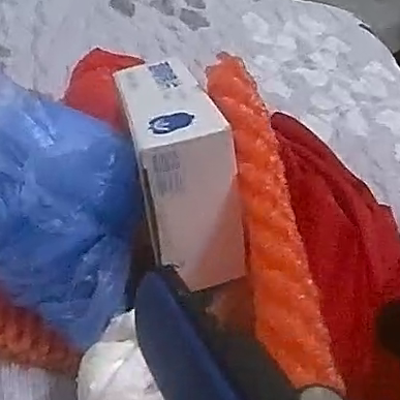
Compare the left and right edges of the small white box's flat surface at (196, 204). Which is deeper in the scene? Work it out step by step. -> Normal (right, down, forward): x=0.24, y=0.39, z=-0.89
Result: Right.
